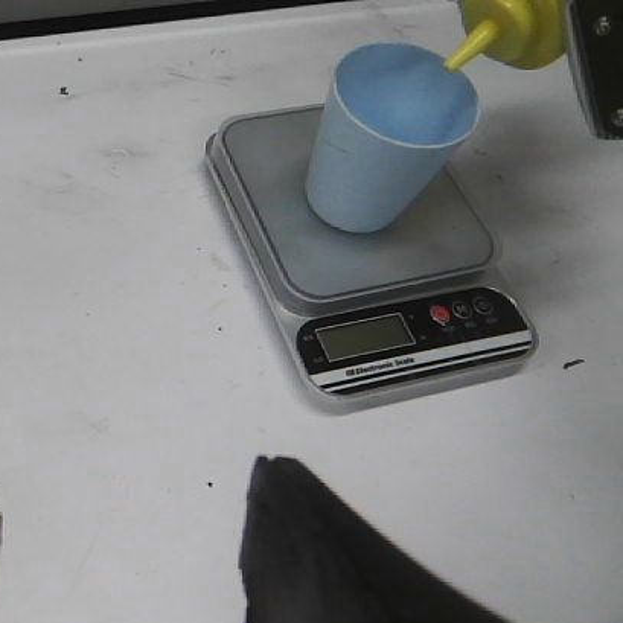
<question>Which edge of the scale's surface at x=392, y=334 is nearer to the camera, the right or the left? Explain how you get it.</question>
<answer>Normal (right, down, forward): [0.34, -0.44, -0.83]
Result: left</answer>
